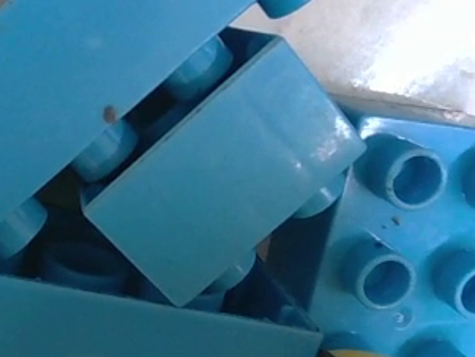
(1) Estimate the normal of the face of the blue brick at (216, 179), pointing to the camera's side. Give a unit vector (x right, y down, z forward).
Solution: [0.32, 0.31, -0.89]
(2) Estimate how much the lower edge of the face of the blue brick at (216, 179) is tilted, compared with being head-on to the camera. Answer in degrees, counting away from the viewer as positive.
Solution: 19
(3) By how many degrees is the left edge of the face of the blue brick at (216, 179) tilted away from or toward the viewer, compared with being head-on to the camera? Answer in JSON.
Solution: {"direction": "toward", "degrees": 18}
